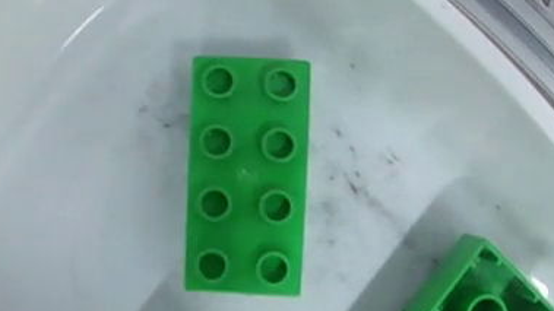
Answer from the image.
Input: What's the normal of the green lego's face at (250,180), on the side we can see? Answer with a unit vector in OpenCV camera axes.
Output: x=0.05, y=-0.04, z=-1.00
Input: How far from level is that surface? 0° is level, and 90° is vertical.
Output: 2 deg.
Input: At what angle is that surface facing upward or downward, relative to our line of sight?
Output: 0 deg.
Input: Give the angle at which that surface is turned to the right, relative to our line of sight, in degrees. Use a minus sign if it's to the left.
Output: 0
